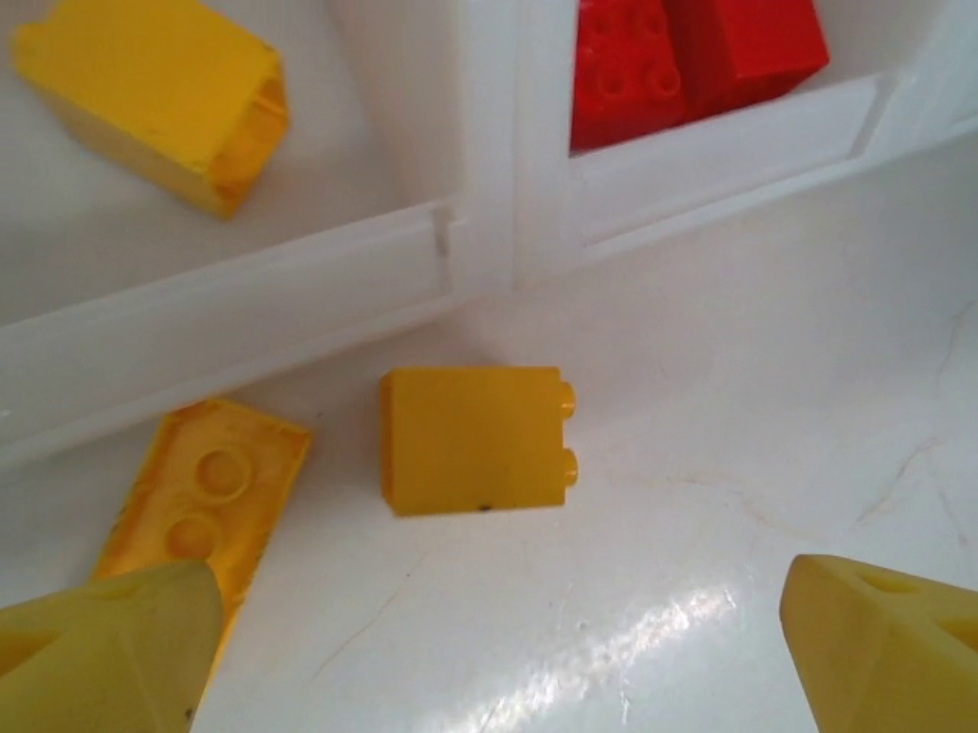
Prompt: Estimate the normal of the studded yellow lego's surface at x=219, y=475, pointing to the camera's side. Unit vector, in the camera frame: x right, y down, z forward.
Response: (0.33, -0.06, -0.94)

